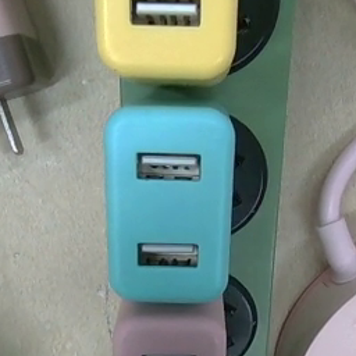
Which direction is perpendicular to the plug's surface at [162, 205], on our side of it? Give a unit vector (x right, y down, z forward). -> (-0.04, 0.14, -0.99)
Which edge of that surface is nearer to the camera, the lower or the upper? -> Upper.
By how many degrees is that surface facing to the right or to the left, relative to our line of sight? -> Left by 4°.
